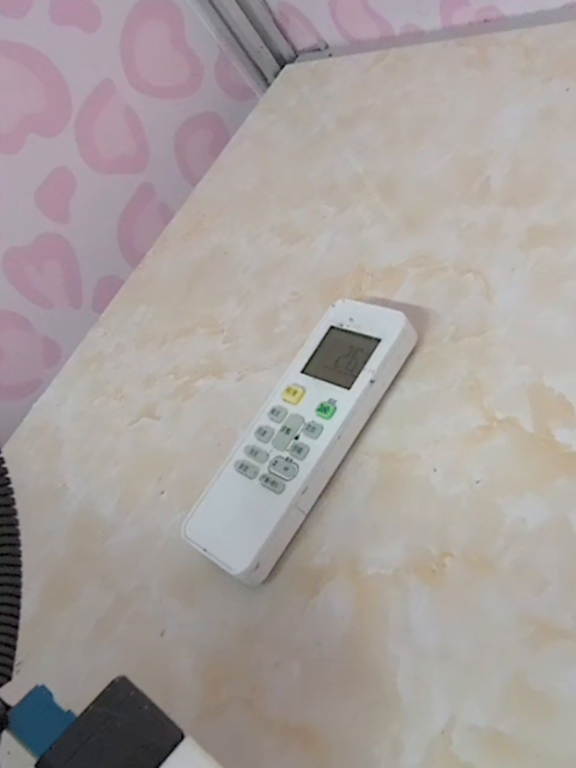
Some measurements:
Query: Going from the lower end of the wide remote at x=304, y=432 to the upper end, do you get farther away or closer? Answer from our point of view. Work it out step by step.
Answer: Ends: upper x=387, y=302; lower x=219, y=566
Axis, lower to upper (right, down, forward): x=0.56, y=-0.80, z=0.23
Result: Farther away
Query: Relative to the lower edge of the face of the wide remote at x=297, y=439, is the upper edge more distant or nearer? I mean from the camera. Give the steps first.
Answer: Normal (right, down, forward): x=-0.58, y=-0.57, z=-0.58
Result: More distant
